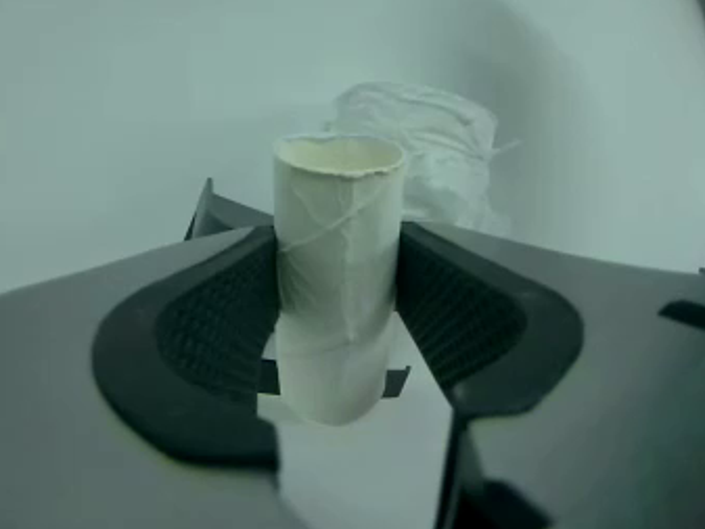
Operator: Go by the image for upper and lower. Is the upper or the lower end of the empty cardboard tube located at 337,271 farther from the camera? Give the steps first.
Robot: Ends: upper 342,134; lower 329,425
Axis, lower to upper (right, down, forward): (0.05, -0.78, -0.63)
Result: Lower.
